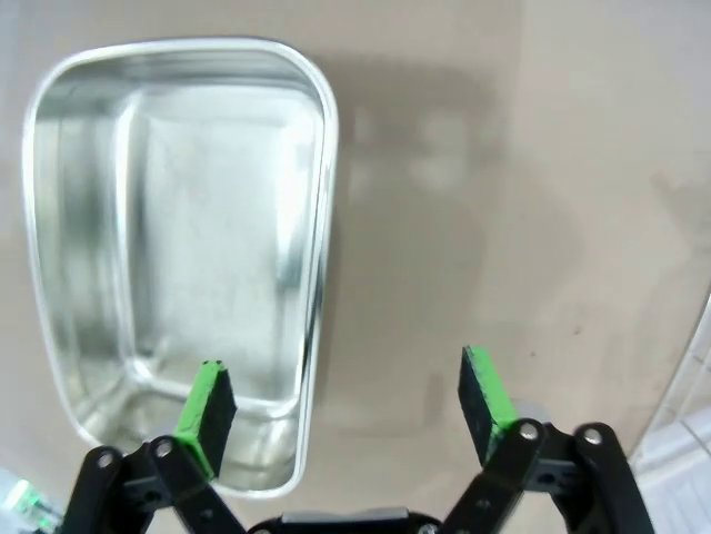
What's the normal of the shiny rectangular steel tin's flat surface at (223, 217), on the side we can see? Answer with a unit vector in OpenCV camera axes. x=-0.07, y=0.31, z=-0.95
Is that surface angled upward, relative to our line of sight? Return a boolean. False
